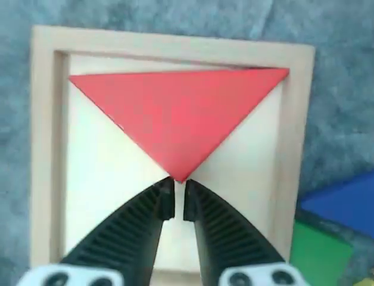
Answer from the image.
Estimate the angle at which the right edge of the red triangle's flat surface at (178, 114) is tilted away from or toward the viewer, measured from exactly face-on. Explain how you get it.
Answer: Normal (right, down, forward): [-0.02, 0.10, -0.99]
Result: toward the viewer by 3°
